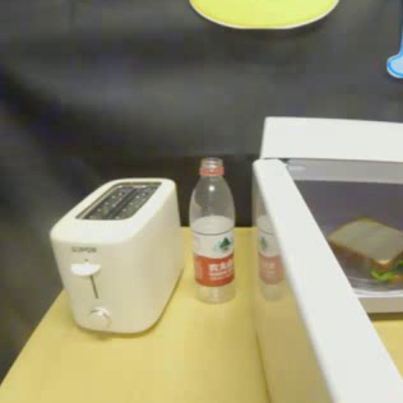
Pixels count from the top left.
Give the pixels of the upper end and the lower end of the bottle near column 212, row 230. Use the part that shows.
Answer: column 211, row 157 and column 215, row 303
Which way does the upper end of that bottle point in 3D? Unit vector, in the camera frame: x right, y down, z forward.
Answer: [-0.03, -0.98, -0.18]
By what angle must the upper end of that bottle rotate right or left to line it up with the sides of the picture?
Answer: Turn it 2 deg right.
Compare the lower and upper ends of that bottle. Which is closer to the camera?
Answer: Upper.
